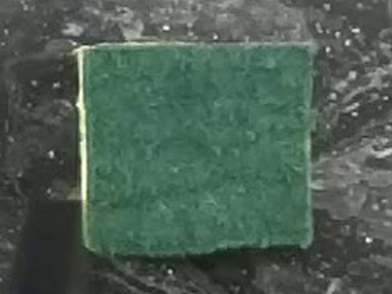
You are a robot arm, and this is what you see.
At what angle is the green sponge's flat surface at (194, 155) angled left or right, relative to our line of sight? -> Right by 7 degrees.
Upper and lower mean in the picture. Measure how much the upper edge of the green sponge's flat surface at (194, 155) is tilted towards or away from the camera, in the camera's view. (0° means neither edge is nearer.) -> Towards by 8 degrees.
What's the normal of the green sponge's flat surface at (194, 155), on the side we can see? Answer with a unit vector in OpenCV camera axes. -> (0.11, 0.13, -0.99)
